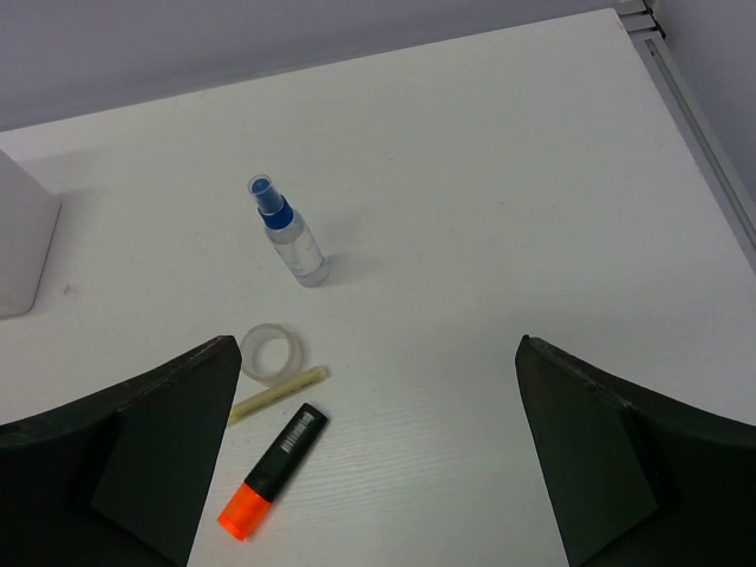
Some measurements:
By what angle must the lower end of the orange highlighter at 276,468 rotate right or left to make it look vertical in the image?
Turn it 35° right
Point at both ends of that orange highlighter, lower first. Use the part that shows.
230,533 and 316,409
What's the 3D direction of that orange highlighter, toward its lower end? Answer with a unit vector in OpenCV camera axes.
(-0.56, 0.77, -0.32)
